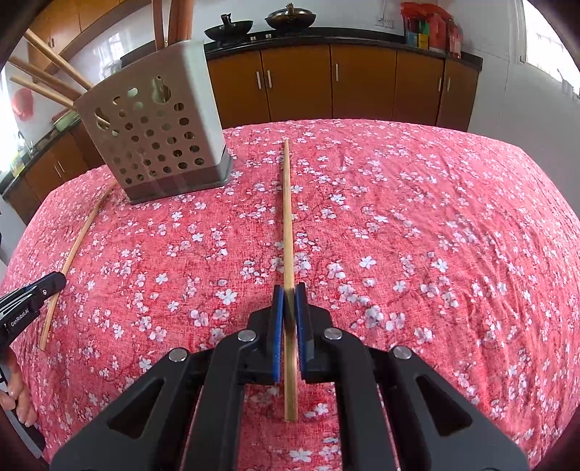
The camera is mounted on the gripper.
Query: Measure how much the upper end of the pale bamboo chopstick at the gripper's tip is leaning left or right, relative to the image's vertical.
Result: 1° left.
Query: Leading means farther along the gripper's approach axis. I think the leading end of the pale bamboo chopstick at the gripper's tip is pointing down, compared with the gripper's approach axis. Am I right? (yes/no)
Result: No.
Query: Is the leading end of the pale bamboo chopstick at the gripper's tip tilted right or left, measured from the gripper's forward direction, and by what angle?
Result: 2° left.
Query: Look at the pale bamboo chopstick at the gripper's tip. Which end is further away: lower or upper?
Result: Upper.
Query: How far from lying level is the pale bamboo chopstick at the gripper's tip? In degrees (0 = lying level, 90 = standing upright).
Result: 0°.
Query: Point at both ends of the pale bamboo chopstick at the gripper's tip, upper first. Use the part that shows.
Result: (286,138) and (292,421)
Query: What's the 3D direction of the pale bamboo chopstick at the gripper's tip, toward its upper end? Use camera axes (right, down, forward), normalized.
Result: [-0.02, -0.77, 0.64]
